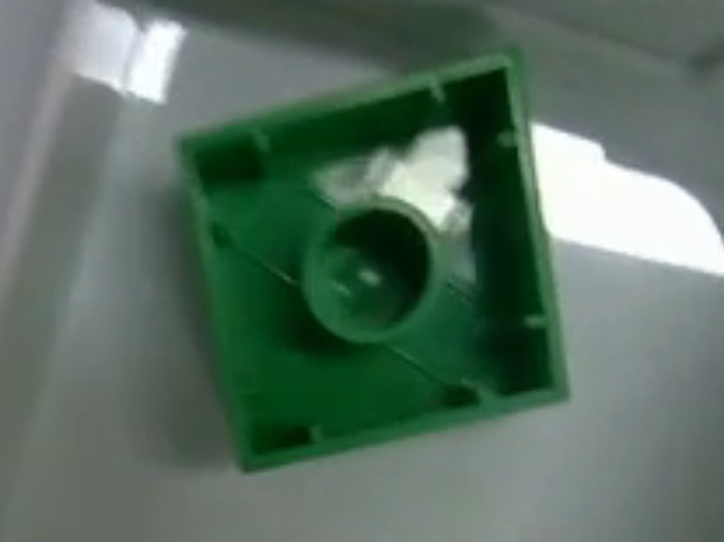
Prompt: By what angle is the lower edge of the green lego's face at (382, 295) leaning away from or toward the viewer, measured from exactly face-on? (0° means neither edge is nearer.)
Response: toward by 2°

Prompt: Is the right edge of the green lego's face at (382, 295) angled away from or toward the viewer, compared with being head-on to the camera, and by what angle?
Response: away by 3°

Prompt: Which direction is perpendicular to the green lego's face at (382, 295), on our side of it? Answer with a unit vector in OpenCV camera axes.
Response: (0.04, -0.06, -1.00)

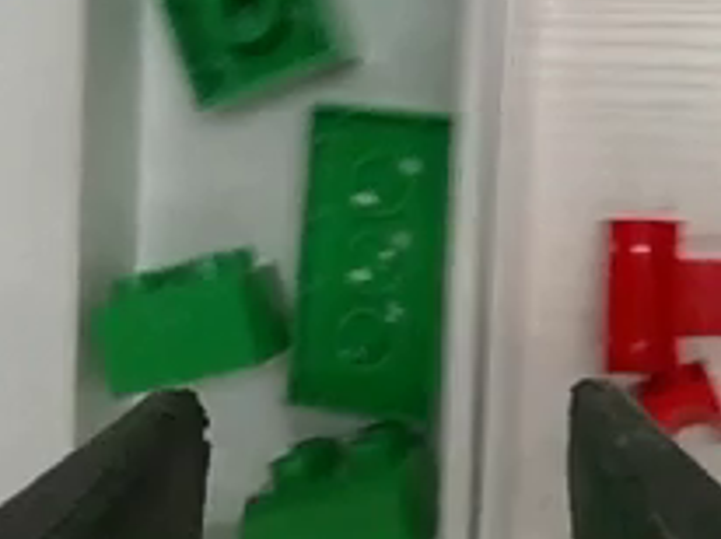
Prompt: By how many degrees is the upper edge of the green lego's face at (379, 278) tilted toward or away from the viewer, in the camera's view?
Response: toward by 3°

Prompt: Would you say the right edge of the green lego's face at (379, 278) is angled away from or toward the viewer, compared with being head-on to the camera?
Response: toward

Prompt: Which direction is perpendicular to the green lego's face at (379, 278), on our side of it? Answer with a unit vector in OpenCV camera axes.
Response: (-0.25, 0.04, -0.97)

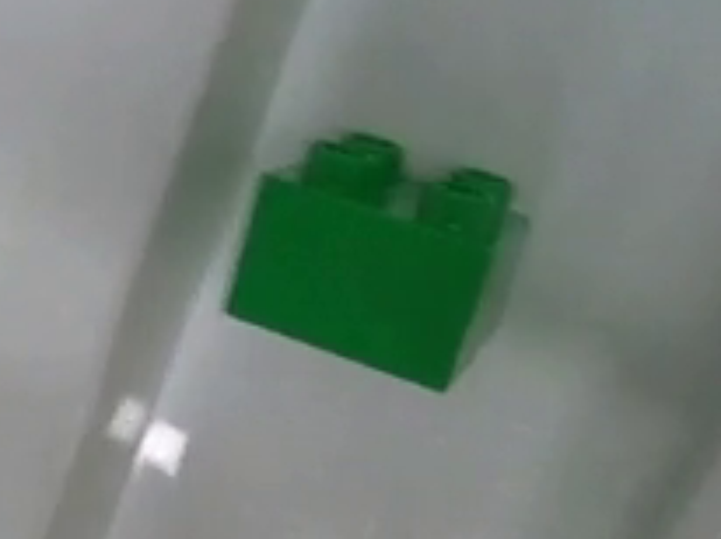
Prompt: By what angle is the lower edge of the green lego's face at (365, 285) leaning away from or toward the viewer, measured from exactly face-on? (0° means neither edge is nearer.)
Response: away by 11°

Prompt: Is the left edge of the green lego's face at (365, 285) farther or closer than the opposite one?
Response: farther

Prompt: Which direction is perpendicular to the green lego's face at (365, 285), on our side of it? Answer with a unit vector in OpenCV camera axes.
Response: (-0.22, 0.18, -0.96)

